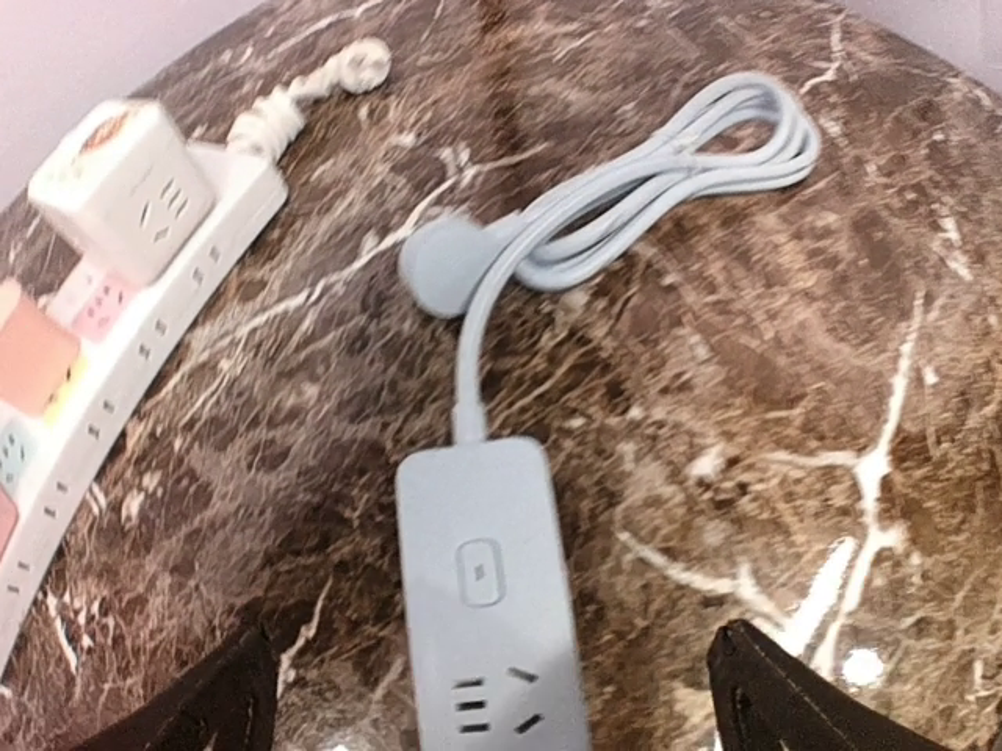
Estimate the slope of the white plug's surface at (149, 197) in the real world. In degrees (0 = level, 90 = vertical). 88°.
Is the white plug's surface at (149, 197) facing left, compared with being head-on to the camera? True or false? False.
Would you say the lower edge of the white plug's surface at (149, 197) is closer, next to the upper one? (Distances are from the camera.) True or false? False.
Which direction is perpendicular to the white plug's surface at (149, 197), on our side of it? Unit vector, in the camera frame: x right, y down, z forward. [0.90, 0.36, -0.24]
